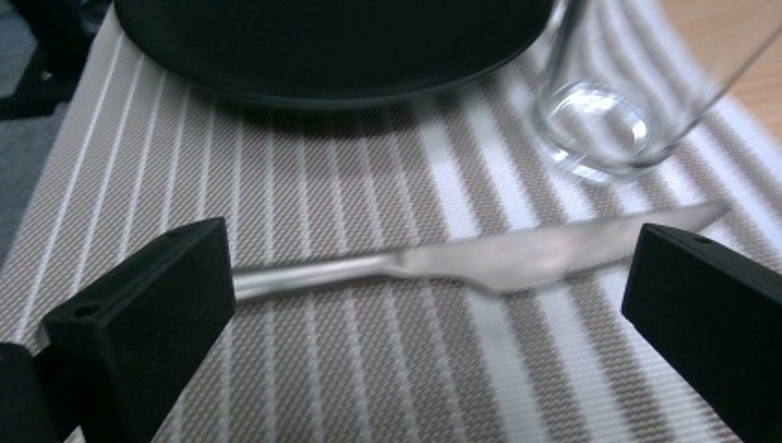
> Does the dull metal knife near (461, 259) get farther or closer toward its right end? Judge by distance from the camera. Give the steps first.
Ends: right (734, 232); left (234, 282)
Axis, left to right (right, down, forward): [0.99, -0.09, 0.09]
Result: farther
